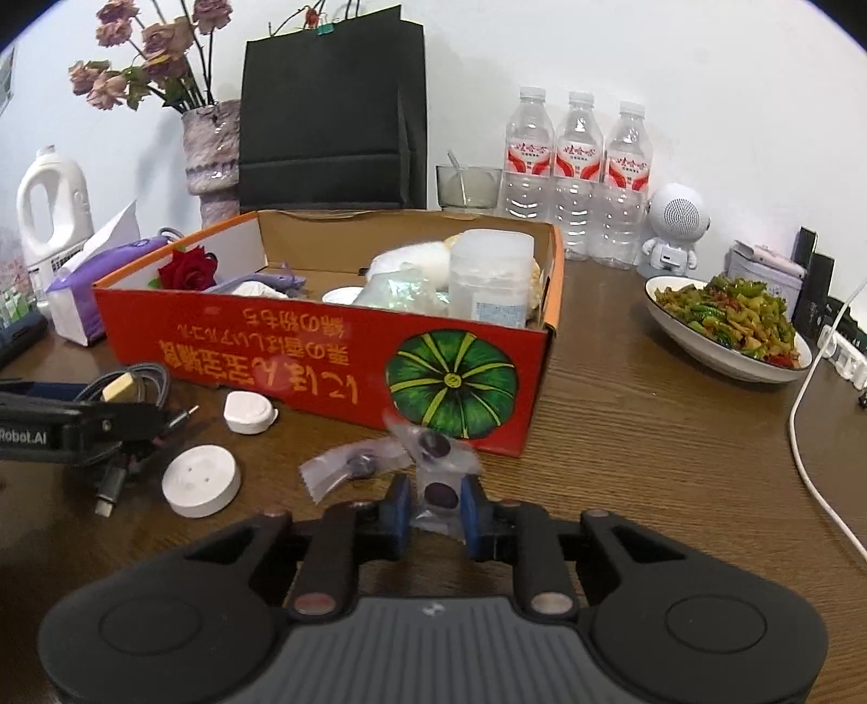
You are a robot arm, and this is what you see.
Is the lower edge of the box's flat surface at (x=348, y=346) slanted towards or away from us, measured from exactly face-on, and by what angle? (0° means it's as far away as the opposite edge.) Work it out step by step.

Normal (right, down, forward): (-0.28, 0.51, -0.81)
Result: away by 34°

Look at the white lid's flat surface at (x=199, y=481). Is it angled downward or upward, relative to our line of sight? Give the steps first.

Normal (right, down, forward): (0.00, -0.85, -0.53)
Result: up

